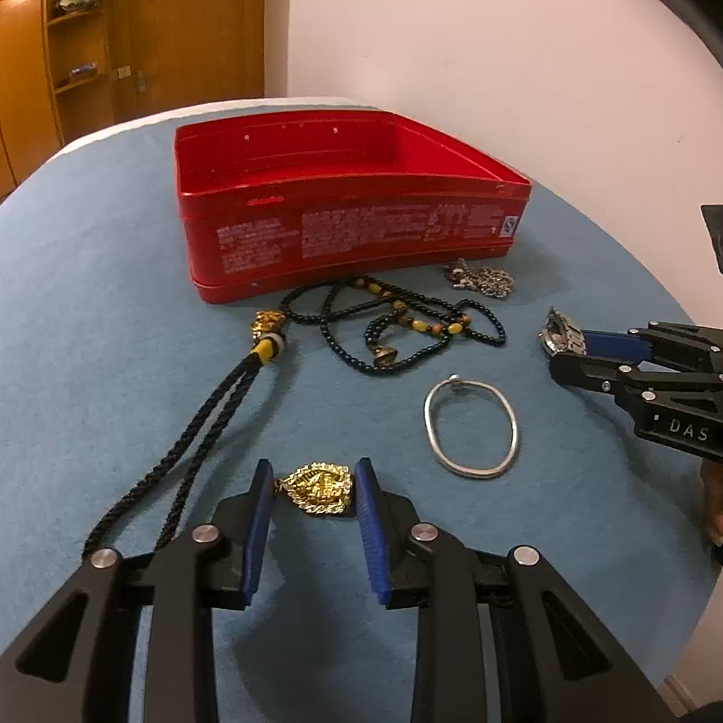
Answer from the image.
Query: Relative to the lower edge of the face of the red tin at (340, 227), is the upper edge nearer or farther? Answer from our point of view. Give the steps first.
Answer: Normal (right, down, forward): (0.42, 0.72, -0.56)
Result: nearer
